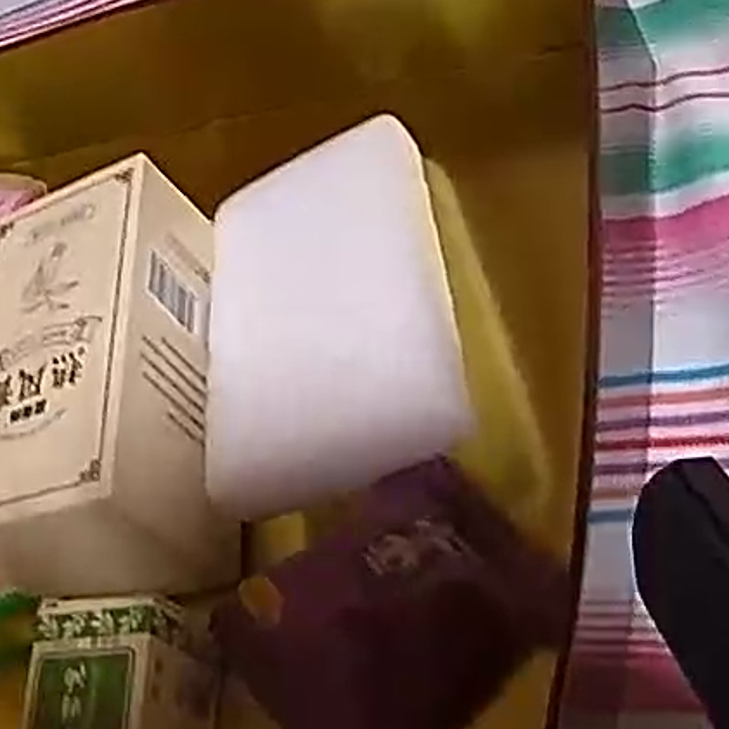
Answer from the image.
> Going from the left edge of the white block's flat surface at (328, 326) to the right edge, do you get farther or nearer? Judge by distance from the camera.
nearer
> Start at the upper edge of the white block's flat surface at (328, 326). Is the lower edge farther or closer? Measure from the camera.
closer
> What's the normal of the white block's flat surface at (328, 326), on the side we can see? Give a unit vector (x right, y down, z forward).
(-0.46, -0.44, -0.77)
